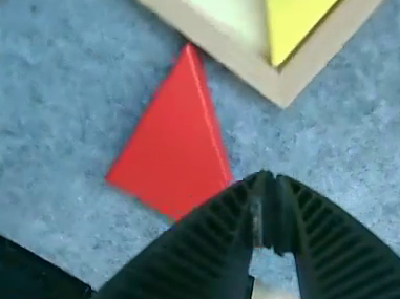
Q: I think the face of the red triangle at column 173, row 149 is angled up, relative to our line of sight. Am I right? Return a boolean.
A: False
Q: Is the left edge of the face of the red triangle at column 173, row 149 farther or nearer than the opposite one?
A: Farther
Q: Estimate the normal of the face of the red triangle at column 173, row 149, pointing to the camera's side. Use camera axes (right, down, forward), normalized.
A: x=-0.24, y=0.47, z=-0.85
